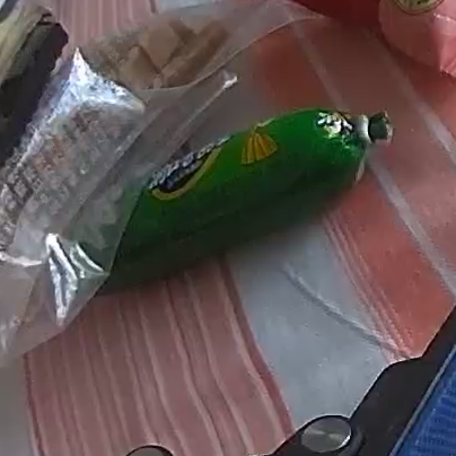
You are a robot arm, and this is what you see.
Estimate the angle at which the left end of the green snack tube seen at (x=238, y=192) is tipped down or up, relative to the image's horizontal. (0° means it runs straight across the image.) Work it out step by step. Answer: Ends: left (x=94, y=269); right (x=388, y=120)
Result: 27° down
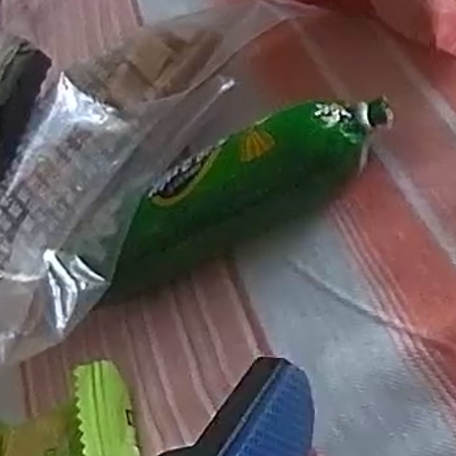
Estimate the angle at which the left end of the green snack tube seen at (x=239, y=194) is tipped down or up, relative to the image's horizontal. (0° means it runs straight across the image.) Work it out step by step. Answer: Ends: left (x=95, y=286); right (x=387, y=104)
Result: 32° down
